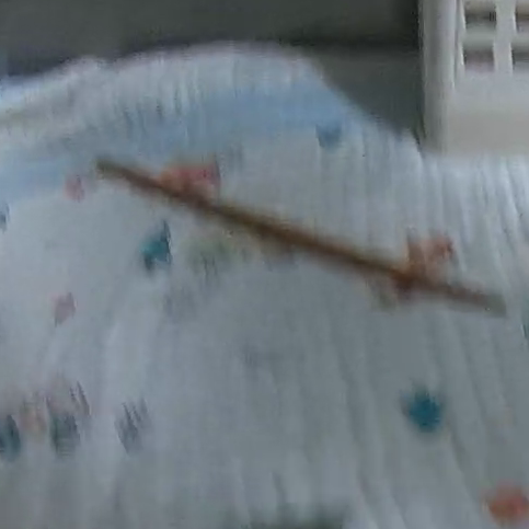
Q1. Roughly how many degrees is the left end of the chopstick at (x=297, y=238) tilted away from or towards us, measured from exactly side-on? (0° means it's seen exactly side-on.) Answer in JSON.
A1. {"direction": "away", "degrees": 37}

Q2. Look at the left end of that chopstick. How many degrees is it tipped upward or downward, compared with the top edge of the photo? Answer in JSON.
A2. {"direction": "up", "degrees": 19}

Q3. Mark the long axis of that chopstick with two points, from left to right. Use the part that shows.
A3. (x=96, y=163) and (x=505, y=307)

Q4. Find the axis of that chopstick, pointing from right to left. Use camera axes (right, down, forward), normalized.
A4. (-0.77, -0.28, 0.57)

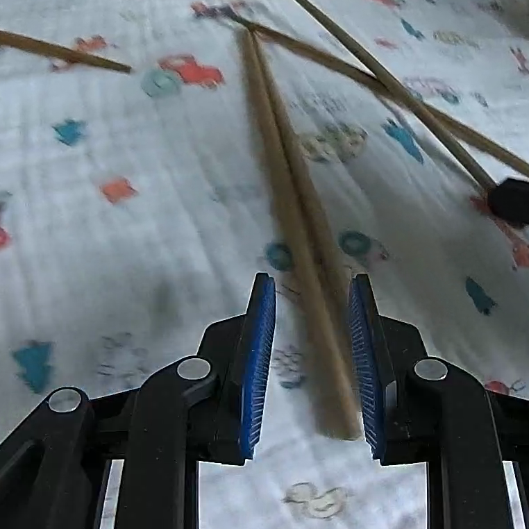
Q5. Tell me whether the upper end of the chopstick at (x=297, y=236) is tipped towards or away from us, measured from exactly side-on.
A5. Away.

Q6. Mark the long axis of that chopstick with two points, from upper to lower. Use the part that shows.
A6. (x=243, y=31) and (x=356, y=438)

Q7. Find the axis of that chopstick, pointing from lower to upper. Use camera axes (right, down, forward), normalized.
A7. (-0.19, -0.87, 0.45)

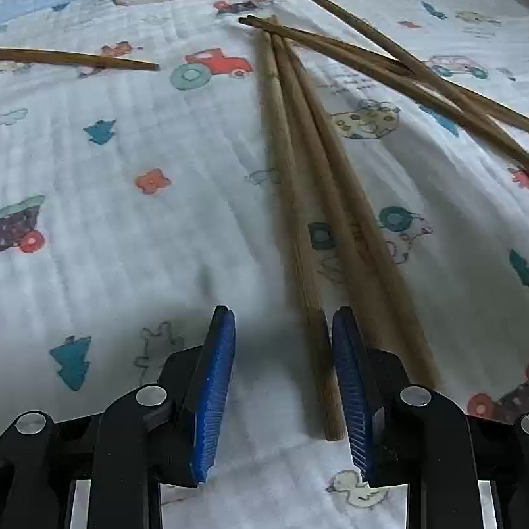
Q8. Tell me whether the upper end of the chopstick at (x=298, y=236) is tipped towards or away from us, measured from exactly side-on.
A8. Away.

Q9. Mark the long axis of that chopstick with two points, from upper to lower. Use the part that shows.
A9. (x=260, y=32) and (x=335, y=441)

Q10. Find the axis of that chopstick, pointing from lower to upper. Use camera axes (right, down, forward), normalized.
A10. (-0.11, -0.88, 0.46)

